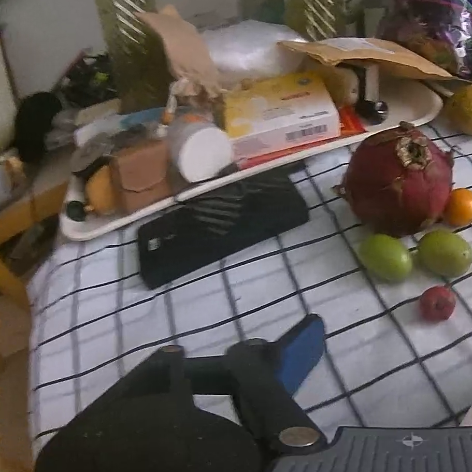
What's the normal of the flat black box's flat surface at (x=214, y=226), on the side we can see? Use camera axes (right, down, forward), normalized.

(-0.23, -0.63, -0.74)

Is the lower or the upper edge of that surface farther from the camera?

upper

